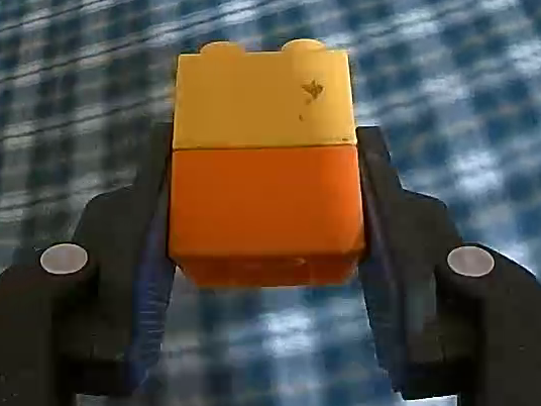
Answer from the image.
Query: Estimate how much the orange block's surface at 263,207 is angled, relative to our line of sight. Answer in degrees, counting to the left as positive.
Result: 2
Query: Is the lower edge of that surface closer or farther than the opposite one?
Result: Closer
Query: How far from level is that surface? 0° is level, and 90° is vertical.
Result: 14 degrees
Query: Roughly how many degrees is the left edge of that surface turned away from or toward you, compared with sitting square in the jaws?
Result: Away by 3 degrees
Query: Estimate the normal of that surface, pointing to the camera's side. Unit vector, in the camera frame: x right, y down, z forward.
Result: (-0.03, -0.30, -0.95)
